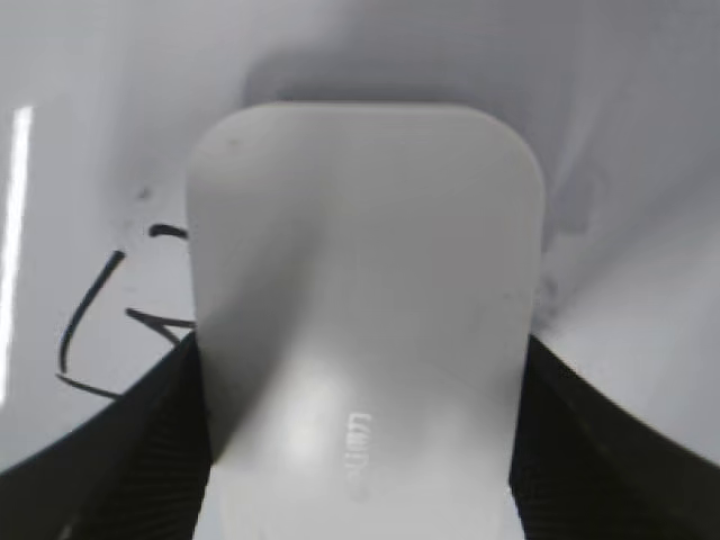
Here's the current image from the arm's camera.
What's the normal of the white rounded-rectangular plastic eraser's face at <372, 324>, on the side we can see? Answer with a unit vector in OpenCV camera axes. [-0.06, 0.29, -0.96]
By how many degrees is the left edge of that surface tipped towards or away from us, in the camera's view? Away by 3 deg.
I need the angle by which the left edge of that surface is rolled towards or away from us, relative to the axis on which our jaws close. Away by 5 deg.
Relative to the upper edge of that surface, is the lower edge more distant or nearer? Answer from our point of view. More distant.
